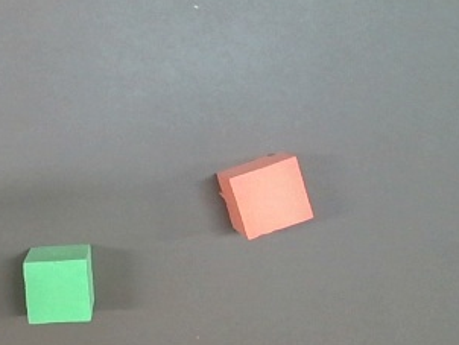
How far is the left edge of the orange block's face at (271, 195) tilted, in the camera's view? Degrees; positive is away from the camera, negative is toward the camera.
-16
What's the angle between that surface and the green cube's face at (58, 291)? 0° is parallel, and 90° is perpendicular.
1°
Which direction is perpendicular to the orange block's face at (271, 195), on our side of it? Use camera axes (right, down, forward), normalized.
[0.21, 0.09, -0.97]
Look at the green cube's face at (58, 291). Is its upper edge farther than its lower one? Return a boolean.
false
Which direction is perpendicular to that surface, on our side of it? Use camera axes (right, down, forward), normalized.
[0.21, 0.10, -0.97]
